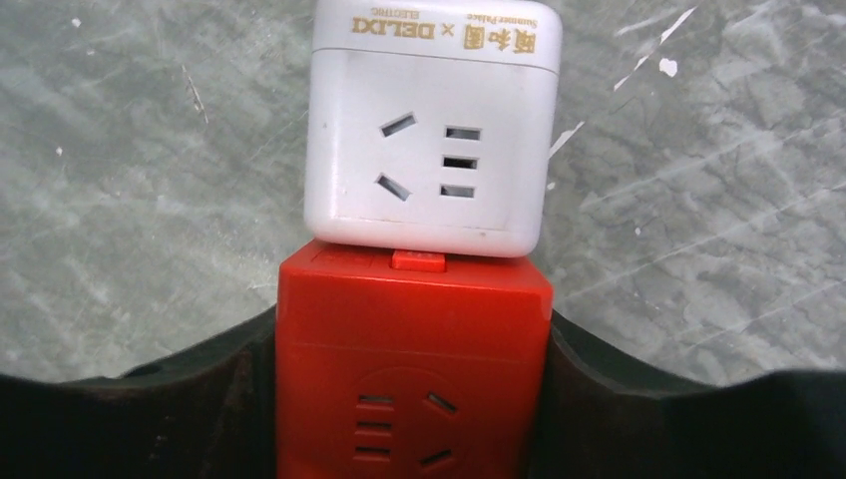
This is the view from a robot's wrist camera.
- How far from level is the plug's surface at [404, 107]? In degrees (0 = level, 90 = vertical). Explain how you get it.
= Normal (right, down, forward): x=-0.02, y=0.13, z=-0.99
Up: x=0.02, y=0.05, z=-1.00
Result: 5°.
